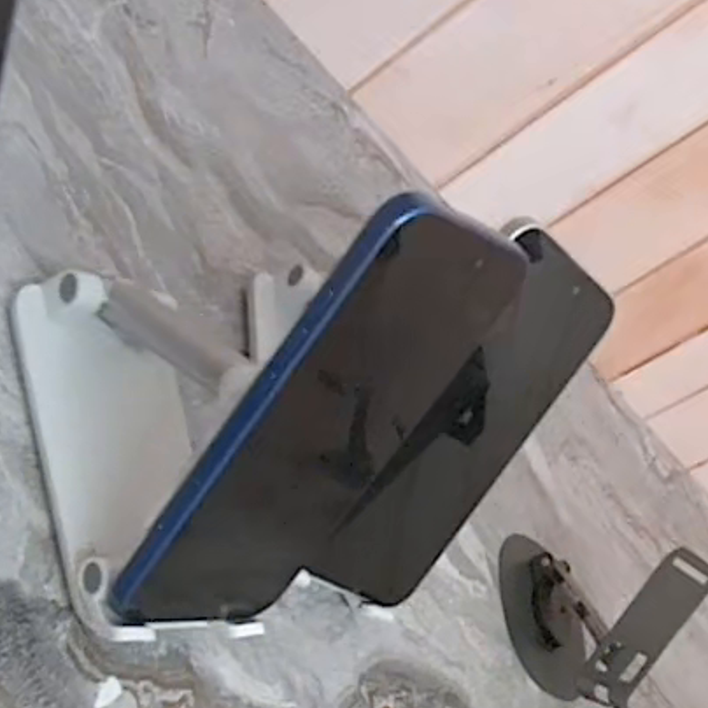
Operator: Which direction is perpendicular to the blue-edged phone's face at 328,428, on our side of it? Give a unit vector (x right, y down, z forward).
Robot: (0.54, 0.65, -0.53)
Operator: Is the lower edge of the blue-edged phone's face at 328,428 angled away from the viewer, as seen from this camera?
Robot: Yes.
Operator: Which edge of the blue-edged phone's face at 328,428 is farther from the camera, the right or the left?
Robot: The right edge.
